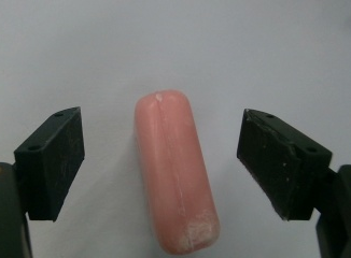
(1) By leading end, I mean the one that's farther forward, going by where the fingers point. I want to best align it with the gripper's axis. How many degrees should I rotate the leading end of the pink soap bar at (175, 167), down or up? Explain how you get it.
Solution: Ends: upper (161, 91); lower (191, 252)
Axis, lower to upper (right, down, forward): (-0.19, -0.95, 0.25)
Fingers: (-0.12, -0.30, 0.95)
Result: Turn it down by 56 degrees.
